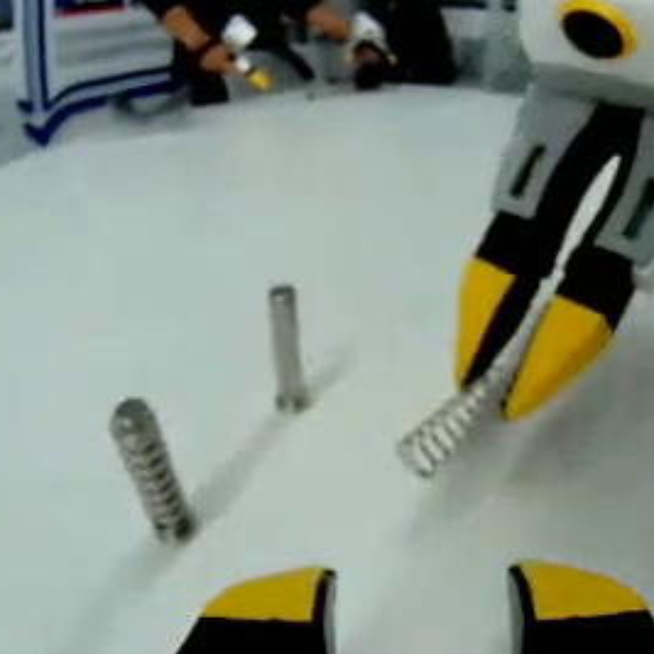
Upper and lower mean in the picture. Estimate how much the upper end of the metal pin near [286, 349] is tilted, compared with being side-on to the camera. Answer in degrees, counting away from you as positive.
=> -36
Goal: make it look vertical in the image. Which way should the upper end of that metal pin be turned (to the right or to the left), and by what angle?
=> Turn it right by 6°.
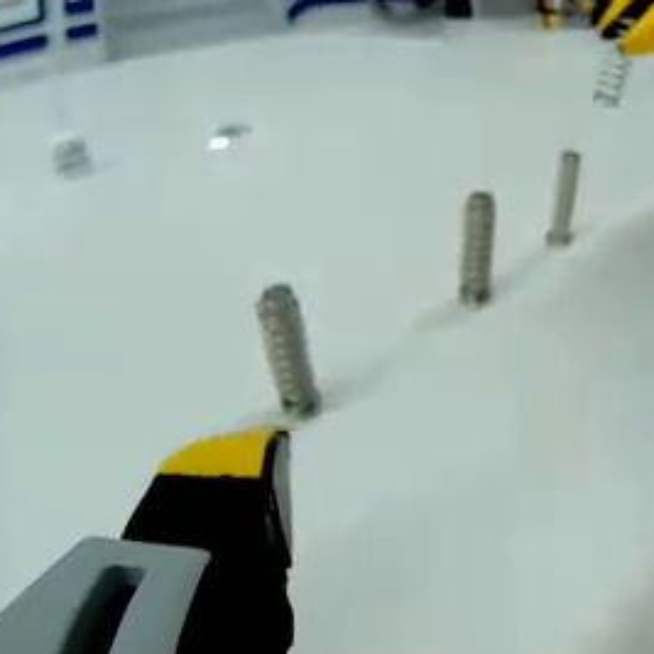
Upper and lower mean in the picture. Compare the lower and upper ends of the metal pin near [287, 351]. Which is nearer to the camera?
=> Upper.
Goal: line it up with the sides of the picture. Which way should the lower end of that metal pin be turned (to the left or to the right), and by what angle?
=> Turn it left by 13°.
